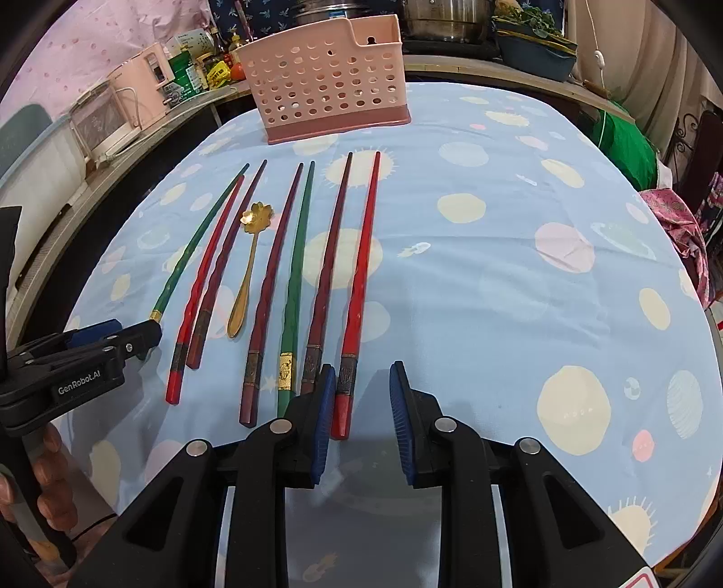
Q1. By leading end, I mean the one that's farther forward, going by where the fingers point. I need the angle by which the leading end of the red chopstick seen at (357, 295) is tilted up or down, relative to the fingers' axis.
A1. 43 degrees up

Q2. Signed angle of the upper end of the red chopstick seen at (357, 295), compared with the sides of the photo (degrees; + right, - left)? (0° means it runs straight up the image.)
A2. 8

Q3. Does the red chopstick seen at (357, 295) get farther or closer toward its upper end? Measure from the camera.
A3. farther

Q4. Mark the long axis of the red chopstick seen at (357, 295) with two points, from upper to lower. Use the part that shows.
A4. (378, 151) and (338, 440)

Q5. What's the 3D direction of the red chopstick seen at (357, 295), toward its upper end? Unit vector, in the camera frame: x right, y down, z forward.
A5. x=0.11, y=-0.82, z=0.56

